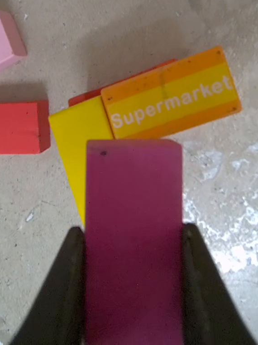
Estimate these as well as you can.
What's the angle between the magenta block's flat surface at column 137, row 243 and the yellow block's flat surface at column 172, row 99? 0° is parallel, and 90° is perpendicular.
19°
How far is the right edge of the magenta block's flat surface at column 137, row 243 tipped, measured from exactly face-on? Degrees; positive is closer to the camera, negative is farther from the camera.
-2
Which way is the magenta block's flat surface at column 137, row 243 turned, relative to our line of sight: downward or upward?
Down
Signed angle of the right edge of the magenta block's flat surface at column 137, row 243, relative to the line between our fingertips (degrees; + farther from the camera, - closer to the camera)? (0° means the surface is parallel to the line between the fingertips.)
0
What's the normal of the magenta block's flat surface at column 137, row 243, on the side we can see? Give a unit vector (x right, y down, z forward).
(0.01, 0.09, -1.00)
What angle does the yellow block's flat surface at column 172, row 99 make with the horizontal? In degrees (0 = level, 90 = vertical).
1°
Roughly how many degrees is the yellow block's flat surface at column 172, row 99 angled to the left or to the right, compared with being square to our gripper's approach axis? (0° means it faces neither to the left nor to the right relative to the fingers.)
Left by 14°
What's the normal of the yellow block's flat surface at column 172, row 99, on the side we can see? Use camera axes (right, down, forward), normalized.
(-0.21, 0.32, -0.92)
